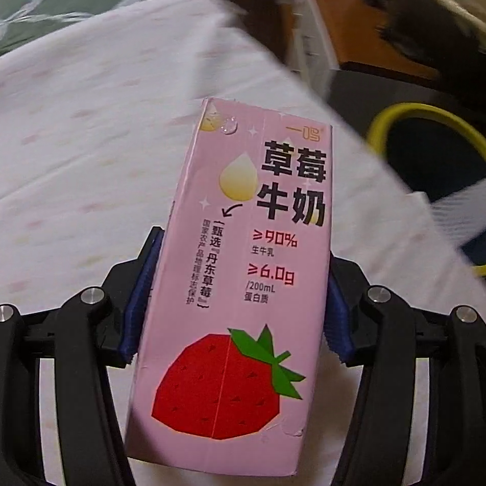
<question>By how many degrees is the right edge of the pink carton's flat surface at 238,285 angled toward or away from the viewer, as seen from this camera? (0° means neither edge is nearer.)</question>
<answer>6° away</answer>
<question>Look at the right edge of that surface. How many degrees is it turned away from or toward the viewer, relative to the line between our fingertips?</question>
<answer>4° away</answer>
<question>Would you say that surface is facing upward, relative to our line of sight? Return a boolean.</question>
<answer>true</answer>
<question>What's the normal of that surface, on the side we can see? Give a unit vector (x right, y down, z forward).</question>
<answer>[0.12, -0.33, -0.94]</answer>
